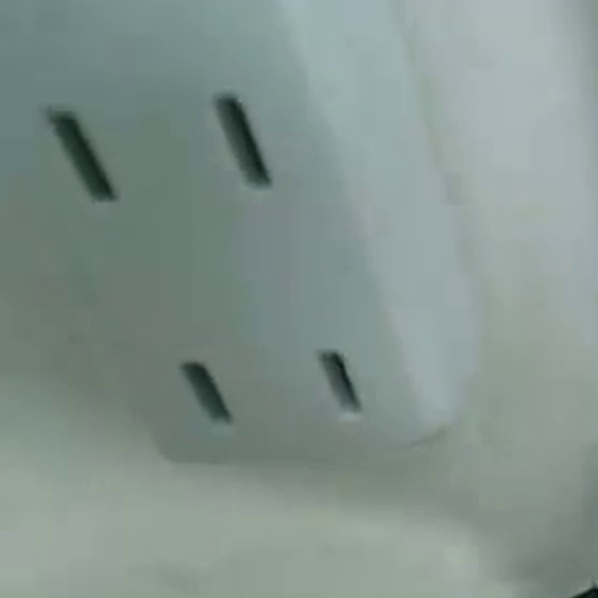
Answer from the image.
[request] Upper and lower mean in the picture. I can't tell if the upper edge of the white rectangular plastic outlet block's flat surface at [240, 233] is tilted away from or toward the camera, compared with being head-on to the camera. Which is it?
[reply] toward the camera
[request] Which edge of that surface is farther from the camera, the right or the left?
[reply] the left edge
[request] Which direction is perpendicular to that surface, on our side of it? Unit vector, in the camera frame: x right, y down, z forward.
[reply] (-0.27, 0.53, -0.80)
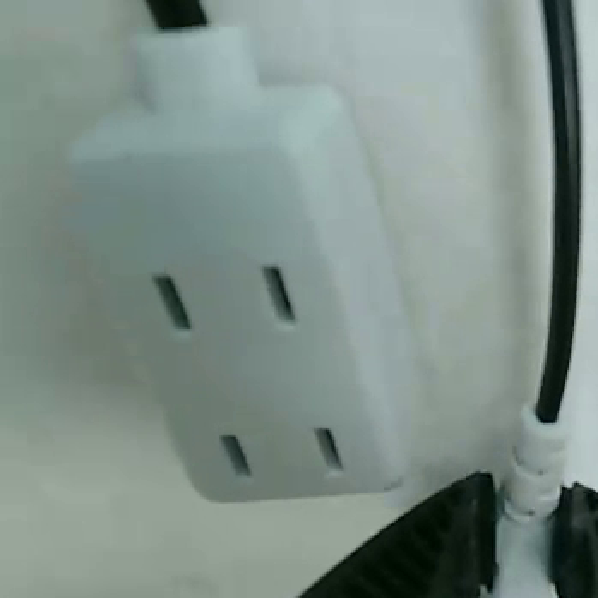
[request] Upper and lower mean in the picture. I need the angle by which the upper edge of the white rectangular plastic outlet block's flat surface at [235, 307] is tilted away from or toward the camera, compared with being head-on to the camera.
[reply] toward the camera by 30 degrees
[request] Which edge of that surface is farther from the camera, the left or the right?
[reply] the left edge
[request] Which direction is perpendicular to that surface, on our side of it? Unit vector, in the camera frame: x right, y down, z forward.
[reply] (-0.25, 0.47, -0.85)
